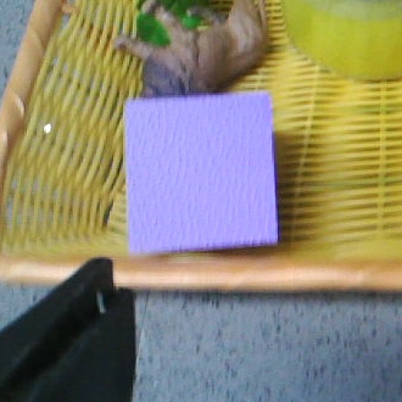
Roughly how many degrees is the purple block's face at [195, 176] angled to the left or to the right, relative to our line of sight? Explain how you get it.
Normal (right, down, forward): (-0.09, -0.02, -1.00)
Result: To the left by 6 degrees.
